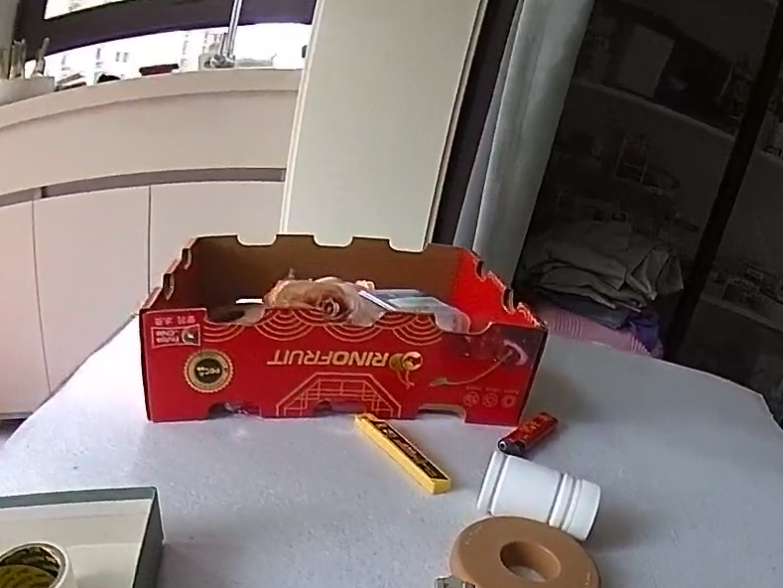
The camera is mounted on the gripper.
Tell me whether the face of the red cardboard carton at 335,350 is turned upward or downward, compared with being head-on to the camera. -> Downward.
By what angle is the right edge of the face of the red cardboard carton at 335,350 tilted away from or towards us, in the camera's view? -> Away from us by 4 degrees.
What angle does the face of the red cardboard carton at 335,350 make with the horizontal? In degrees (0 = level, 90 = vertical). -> 89 degrees.
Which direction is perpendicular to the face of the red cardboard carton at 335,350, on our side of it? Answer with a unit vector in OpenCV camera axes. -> [0.14, 0.33, -0.94]
